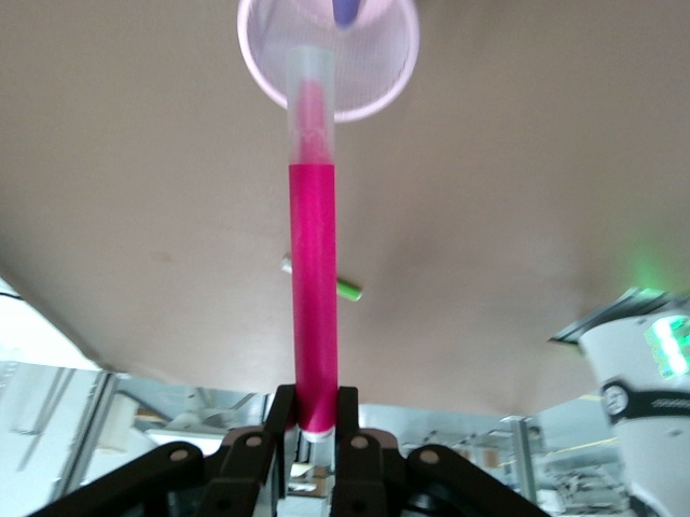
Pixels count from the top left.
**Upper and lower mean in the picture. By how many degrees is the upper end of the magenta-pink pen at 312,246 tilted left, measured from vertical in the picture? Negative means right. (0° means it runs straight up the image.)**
2

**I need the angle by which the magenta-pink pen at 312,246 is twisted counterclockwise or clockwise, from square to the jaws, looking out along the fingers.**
0°

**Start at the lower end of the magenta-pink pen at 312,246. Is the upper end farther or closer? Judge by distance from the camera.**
Closer

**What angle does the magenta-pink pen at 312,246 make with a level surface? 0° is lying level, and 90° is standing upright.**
47°

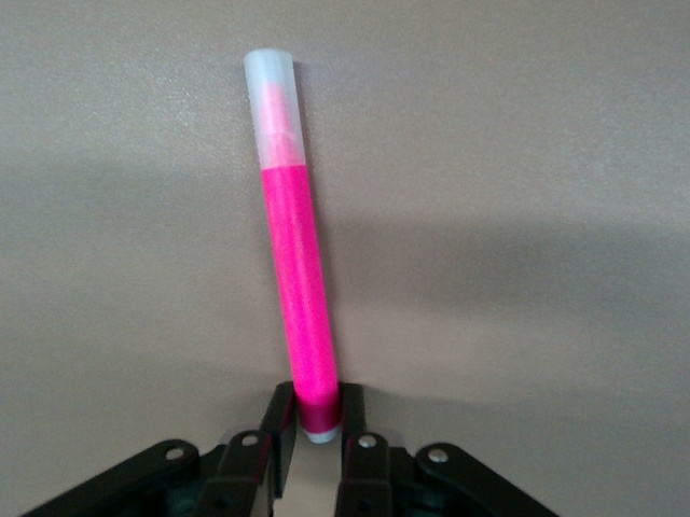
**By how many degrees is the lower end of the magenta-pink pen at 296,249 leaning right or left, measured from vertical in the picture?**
Right by 8°

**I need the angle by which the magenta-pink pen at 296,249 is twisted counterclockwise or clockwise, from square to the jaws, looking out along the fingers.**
Counterclockwise by 6°

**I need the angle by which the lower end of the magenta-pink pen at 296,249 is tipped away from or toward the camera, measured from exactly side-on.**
Away by 8°

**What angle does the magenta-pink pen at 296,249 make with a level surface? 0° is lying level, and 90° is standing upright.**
1°

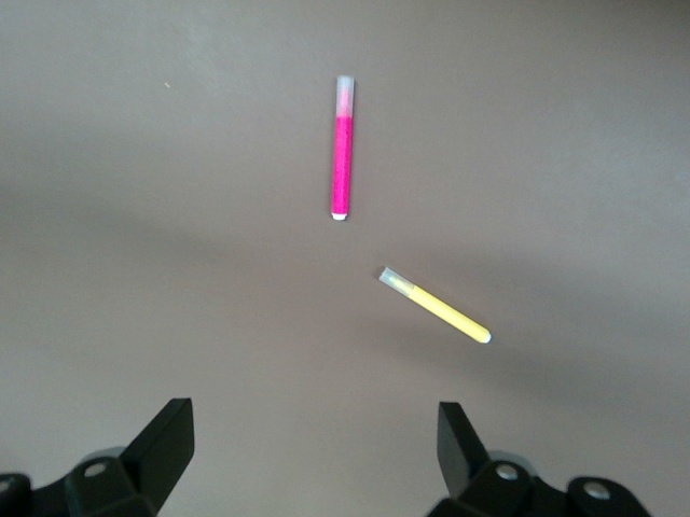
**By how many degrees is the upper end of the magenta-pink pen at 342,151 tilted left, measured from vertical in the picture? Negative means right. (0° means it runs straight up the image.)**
-2

